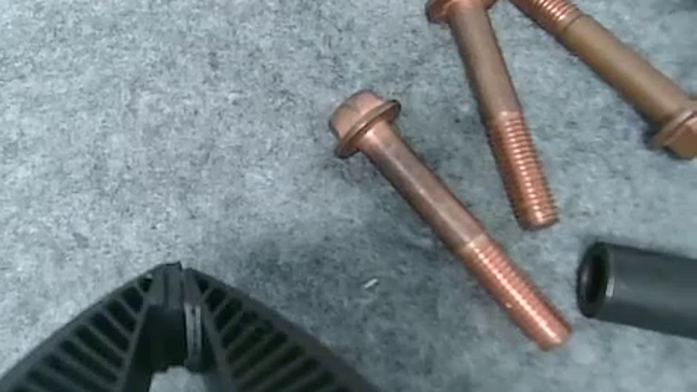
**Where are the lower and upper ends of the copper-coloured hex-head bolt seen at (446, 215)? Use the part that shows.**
(560, 345) and (345, 100)

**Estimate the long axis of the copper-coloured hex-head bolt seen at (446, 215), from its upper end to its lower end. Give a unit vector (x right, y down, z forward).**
x=0.62, y=0.77, z=-0.16

